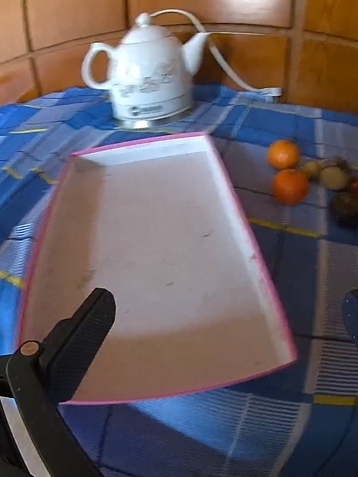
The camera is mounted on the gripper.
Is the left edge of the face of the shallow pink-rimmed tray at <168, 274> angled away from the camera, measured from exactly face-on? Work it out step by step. Normal (right, down, forward): [-0.11, -0.67, -0.74]
Result: Yep.
